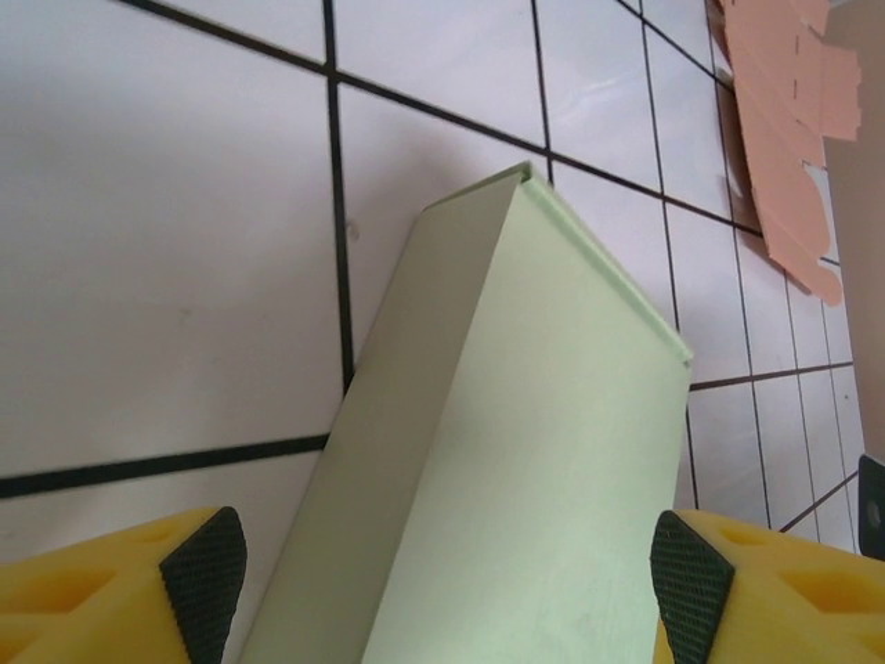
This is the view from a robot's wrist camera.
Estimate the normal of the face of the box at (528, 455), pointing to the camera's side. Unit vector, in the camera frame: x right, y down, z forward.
(0.69, -0.11, -0.72)

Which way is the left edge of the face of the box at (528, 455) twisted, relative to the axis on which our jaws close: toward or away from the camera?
toward

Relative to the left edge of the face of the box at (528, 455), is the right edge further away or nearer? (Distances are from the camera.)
further away

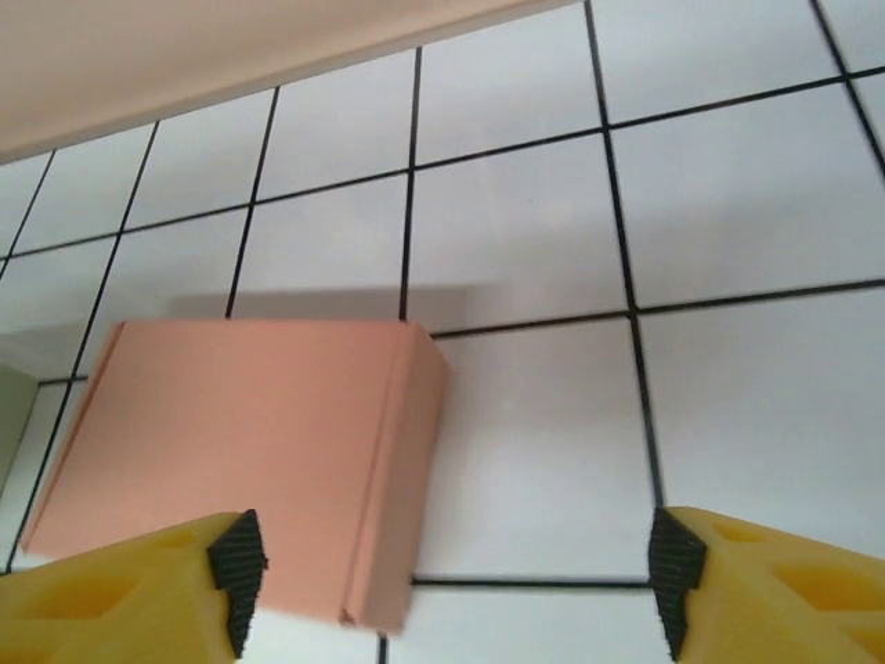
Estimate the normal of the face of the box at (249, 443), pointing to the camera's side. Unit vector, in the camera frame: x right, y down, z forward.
(-0.29, -0.44, -0.85)

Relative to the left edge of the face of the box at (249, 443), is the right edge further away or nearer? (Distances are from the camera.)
nearer

